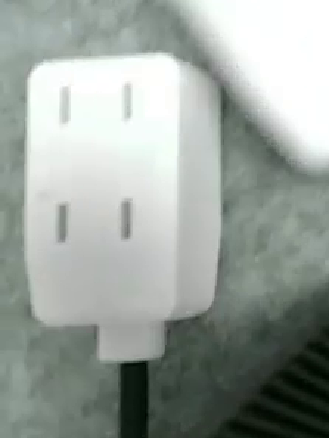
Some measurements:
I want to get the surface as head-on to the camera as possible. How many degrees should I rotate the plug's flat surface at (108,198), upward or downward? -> 0°
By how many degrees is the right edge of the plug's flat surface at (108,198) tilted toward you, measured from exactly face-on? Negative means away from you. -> 34
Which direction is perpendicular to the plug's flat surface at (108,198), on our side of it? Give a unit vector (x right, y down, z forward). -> x=-0.50, y=0.02, z=-0.86
